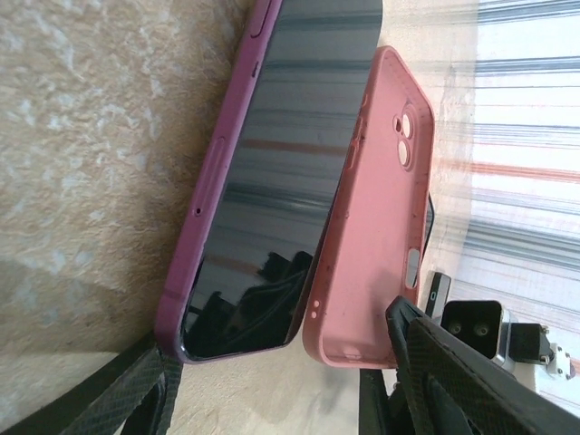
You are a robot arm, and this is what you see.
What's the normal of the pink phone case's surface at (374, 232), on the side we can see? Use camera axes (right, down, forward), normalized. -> [0.78, 0.04, -0.63]
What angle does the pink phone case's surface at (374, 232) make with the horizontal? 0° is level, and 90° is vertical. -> 12 deg
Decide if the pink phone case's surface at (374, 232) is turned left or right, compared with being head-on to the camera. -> right
